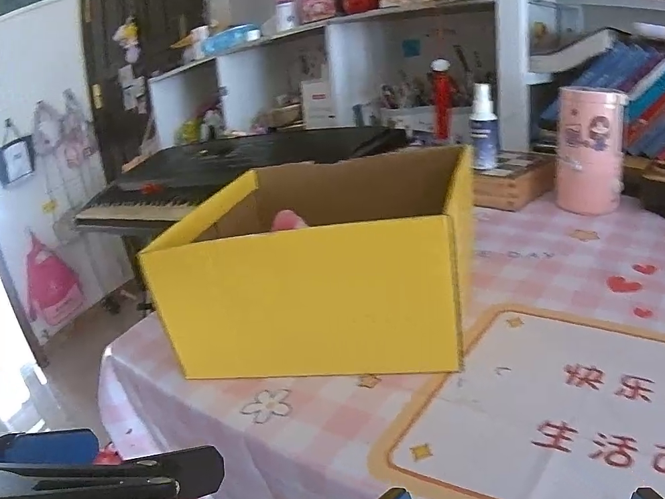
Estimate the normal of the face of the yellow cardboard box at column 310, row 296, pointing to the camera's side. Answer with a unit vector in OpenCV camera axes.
[-0.27, 0.43, -0.86]
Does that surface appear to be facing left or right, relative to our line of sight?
Left
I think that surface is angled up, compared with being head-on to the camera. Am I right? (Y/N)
N
